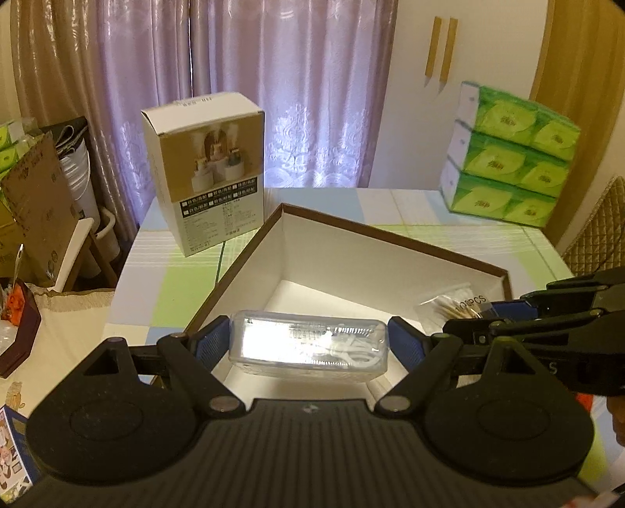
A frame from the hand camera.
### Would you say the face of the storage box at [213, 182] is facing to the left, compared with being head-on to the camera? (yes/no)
no

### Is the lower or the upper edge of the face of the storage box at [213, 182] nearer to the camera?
the upper edge

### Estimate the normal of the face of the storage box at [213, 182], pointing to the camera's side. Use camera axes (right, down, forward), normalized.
x=0.61, y=0.60, z=-0.52

